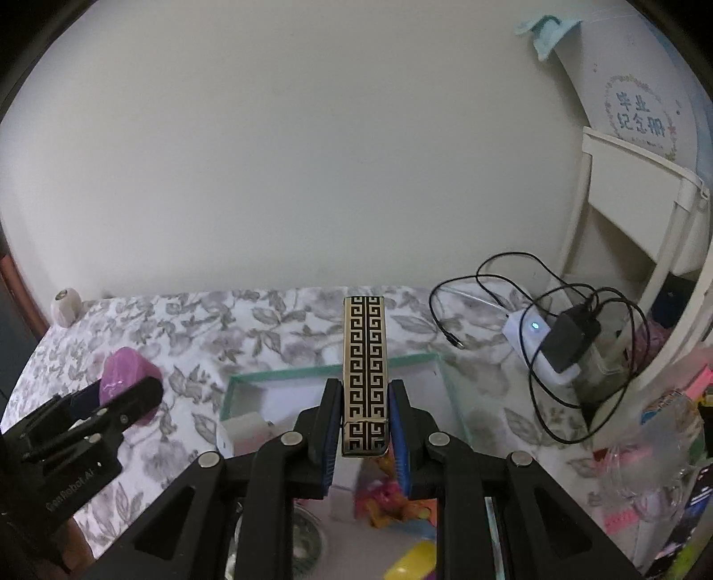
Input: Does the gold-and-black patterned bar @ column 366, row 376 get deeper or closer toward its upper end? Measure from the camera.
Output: deeper
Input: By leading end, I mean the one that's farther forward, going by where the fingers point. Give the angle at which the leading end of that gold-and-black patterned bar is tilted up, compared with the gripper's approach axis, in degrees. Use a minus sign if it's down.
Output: 40
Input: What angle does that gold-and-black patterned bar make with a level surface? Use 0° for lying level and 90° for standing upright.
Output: 11°
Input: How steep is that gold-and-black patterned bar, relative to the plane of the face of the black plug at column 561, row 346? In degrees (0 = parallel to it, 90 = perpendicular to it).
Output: 20°
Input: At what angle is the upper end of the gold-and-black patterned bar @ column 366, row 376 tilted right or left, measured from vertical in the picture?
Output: 1° left
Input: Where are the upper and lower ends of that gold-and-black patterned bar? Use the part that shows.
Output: column 365, row 296 and column 368, row 456
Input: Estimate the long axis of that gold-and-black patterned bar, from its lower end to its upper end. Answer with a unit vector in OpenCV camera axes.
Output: [0.00, -0.76, 0.65]
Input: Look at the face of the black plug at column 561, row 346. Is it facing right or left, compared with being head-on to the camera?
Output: left
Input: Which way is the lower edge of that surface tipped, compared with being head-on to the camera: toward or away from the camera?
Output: away
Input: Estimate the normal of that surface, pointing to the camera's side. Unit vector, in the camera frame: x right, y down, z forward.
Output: [-0.94, 0.27, -0.19]
